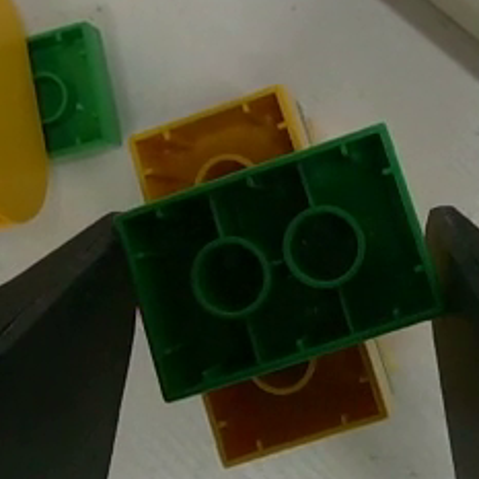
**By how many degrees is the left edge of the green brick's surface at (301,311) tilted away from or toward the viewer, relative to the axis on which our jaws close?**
away by 7 degrees

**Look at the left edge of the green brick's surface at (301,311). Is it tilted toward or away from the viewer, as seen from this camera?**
away

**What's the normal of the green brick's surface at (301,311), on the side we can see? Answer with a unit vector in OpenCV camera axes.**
[-0.22, -0.02, -0.98]

